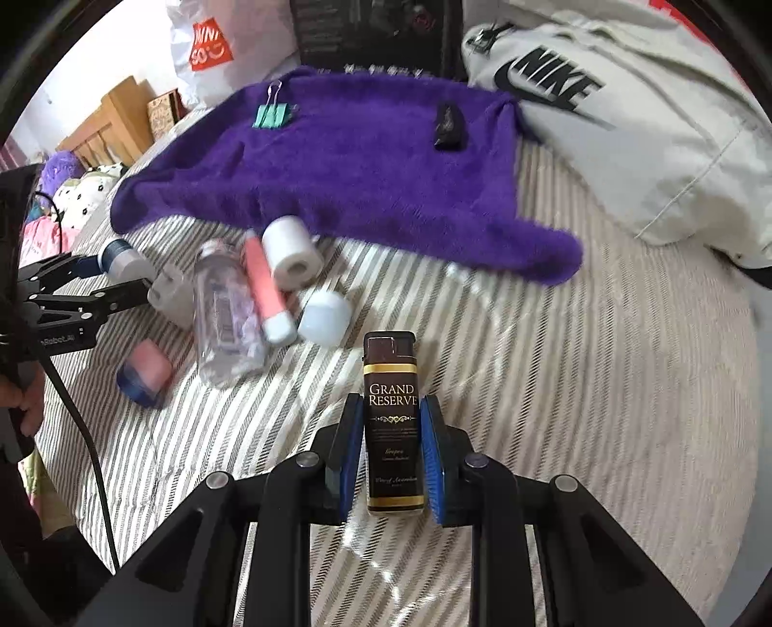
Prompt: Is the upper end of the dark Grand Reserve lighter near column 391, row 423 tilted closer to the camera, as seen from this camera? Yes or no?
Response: No

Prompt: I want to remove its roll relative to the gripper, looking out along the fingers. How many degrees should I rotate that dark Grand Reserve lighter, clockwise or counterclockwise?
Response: Turn it clockwise by 3°

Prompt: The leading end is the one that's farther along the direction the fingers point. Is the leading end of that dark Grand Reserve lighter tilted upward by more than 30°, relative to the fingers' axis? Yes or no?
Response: Yes

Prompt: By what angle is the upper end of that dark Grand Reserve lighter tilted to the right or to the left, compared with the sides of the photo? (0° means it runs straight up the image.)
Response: To the left by 3°

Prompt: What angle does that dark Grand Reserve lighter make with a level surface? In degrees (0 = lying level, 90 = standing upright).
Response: 3°

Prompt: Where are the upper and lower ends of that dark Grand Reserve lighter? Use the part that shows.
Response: column 387, row 331 and column 395, row 514

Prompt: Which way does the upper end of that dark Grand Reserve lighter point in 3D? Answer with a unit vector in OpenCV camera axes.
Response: x=-0.03, y=-0.88, z=0.48

